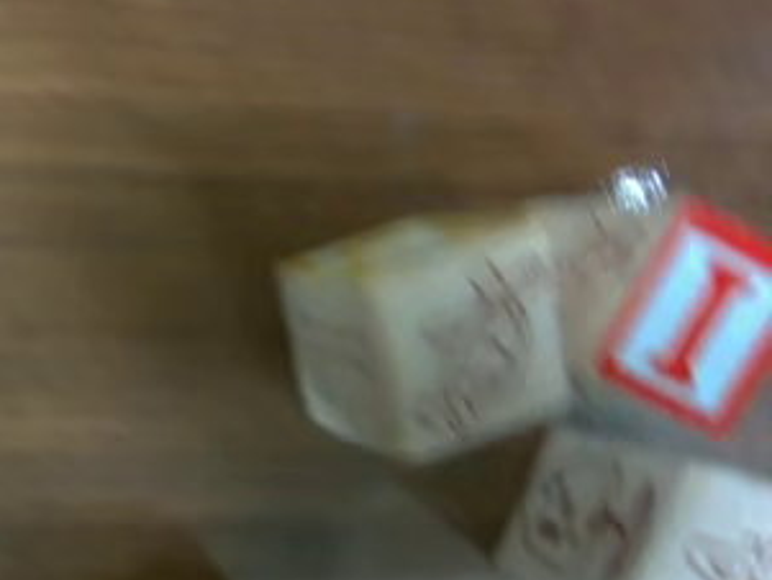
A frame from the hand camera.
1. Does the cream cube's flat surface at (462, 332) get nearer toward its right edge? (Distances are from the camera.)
nope
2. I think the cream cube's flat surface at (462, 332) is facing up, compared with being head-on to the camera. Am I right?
nope
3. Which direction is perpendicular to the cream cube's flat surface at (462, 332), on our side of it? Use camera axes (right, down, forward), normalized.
(0.54, 0.08, -0.84)
